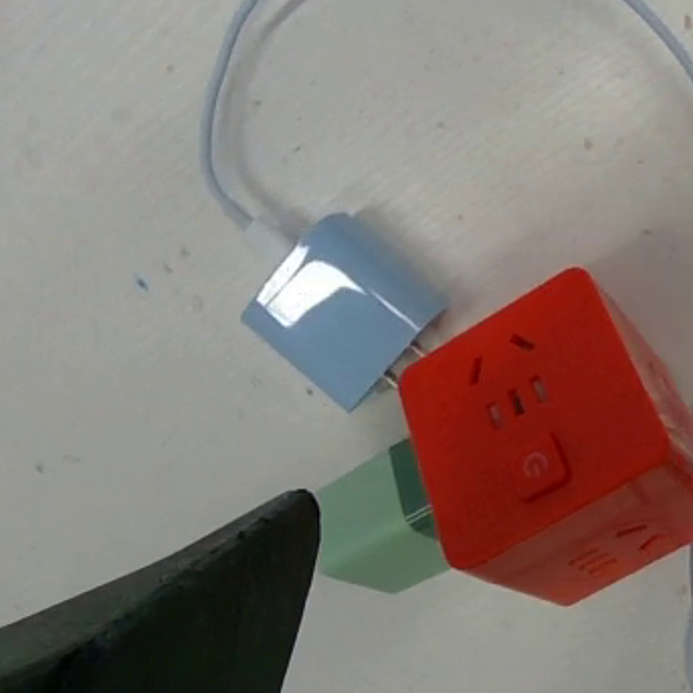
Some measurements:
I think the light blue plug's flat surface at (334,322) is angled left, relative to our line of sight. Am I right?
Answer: yes
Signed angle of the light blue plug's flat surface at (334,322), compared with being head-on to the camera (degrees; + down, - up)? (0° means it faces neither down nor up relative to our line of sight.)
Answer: 11
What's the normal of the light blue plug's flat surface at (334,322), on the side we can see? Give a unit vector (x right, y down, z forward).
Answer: [-0.33, 0.21, -0.92]
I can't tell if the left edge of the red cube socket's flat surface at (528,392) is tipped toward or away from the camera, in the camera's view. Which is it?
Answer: away from the camera
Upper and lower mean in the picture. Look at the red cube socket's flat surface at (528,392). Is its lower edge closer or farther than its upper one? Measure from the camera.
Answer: closer
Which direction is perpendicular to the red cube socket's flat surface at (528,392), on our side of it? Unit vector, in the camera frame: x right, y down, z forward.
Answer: [-0.60, -0.39, -0.70]
